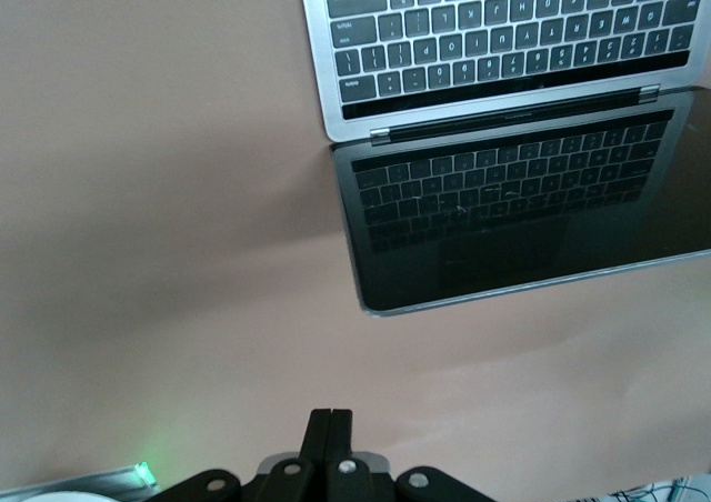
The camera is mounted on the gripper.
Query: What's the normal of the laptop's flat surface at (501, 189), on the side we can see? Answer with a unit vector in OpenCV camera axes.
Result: (-0.12, -0.82, -0.56)
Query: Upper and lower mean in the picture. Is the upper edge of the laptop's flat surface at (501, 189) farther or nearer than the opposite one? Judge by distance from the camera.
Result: farther
